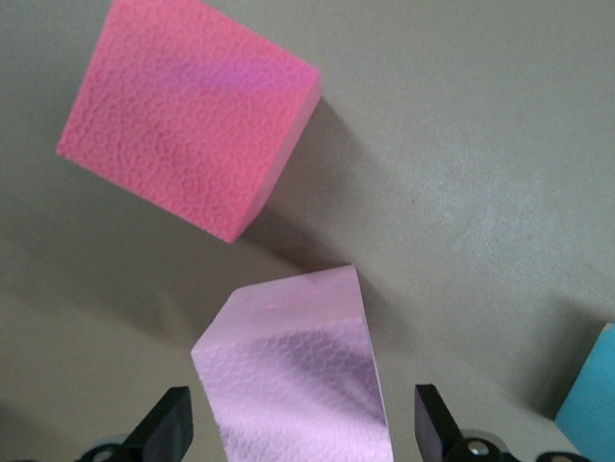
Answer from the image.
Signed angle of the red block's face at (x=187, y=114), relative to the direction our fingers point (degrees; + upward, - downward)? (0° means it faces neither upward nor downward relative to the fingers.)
-6
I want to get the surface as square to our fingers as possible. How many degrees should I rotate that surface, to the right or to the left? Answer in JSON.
{"turn": "none", "degrees": 0}
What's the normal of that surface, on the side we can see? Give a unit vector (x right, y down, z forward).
[-0.05, 0.18, -0.98]
